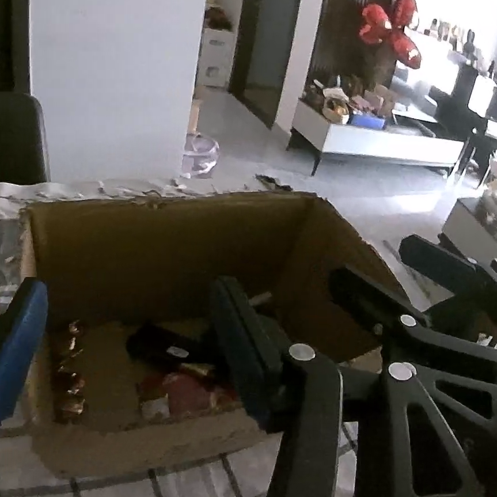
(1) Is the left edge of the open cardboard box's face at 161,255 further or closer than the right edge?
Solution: Closer.
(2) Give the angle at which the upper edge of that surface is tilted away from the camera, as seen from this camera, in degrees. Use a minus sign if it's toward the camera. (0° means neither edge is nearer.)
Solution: -44
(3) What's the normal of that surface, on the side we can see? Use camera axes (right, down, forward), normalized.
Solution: (0.42, 0.66, -0.63)
